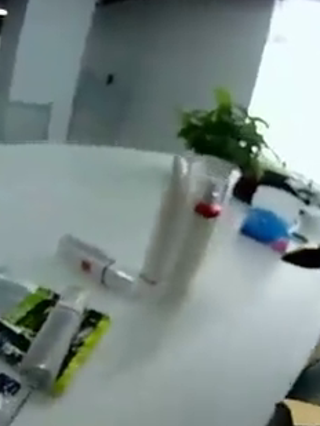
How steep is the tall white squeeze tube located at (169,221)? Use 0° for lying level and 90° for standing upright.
88°
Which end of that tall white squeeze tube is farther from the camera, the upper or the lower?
lower
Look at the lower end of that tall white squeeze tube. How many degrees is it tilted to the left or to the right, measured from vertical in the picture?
15° left
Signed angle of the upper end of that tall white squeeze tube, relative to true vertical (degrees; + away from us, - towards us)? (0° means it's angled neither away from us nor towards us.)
-1
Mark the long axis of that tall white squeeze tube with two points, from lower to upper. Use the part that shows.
(150,285) and (186,158)
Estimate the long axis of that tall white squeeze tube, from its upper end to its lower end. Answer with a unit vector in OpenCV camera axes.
x=-0.24, y=0.91, z=0.34
